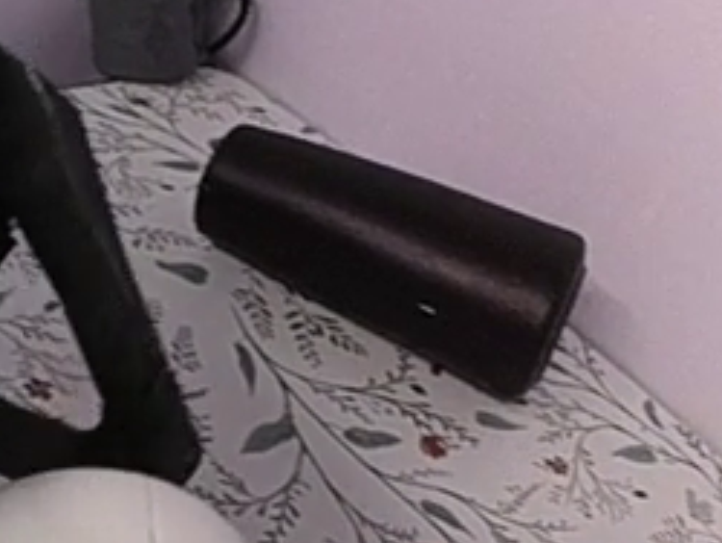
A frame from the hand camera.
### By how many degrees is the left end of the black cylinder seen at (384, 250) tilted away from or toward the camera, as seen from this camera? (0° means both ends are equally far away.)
Away by 14 degrees

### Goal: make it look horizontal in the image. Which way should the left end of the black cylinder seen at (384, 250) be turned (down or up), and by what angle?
Turn it down by 24 degrees

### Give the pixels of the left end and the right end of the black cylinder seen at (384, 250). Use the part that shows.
(206, 174) and (561, 331)

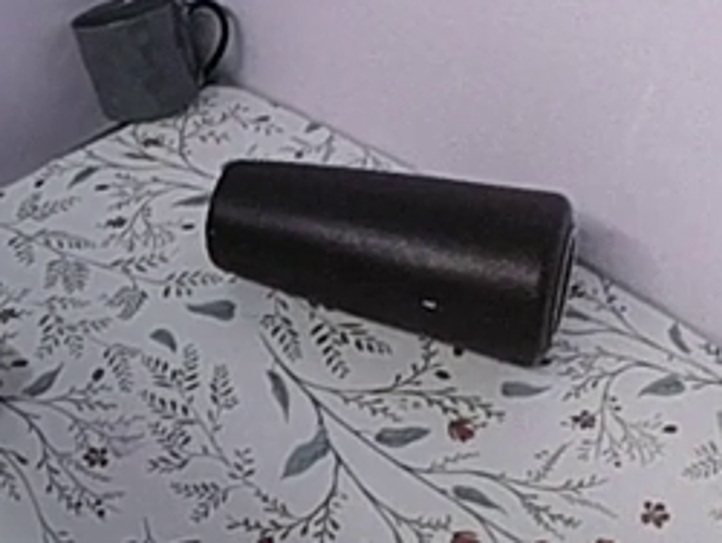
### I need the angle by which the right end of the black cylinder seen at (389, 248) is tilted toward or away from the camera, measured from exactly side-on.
Toward by 19 degrees

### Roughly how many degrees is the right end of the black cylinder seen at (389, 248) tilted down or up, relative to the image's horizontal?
Down by 12 degrees

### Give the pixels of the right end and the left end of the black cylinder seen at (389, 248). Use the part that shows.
(568, 286) and (209, 213)

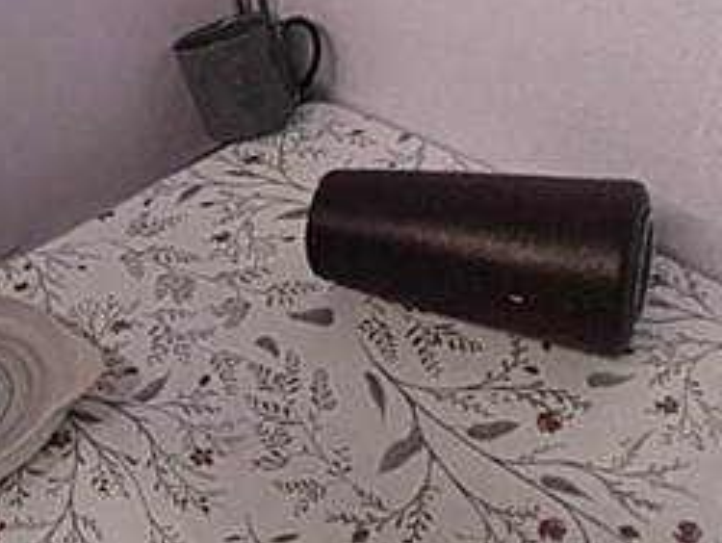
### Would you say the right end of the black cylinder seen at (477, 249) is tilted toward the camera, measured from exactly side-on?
Yes

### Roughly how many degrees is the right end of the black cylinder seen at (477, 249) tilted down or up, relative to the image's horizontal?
Down by 9 degrees

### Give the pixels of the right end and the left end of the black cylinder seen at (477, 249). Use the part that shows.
(648, 276) and (307, 223)

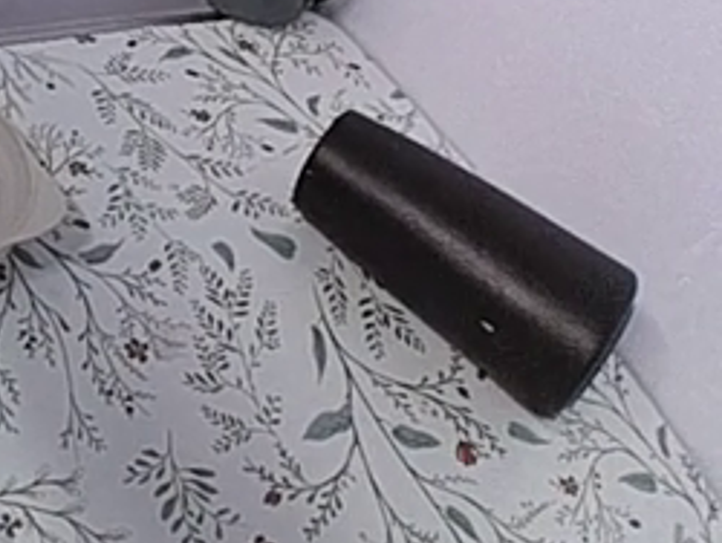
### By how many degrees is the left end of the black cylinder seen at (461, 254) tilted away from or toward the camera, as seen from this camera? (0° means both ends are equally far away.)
Away by 9 degrees

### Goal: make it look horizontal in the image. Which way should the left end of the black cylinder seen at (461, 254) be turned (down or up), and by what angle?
Turn it down by 37 degrees

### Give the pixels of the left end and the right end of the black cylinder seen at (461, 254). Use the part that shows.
(315, 149) and (603, 365)

